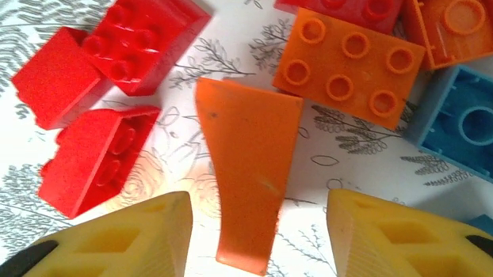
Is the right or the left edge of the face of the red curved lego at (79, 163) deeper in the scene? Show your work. Normal (right, down, forward): x=-0.22, y=0.16, z=-0.96
Result: left
